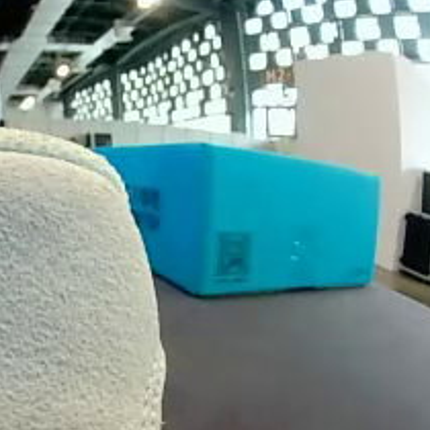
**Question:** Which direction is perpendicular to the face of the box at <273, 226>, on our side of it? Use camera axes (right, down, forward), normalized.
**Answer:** x=0.58, y=0.14, z=-0.80

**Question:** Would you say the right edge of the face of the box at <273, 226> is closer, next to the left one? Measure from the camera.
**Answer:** no

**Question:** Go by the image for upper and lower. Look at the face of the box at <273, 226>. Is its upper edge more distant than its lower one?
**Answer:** no

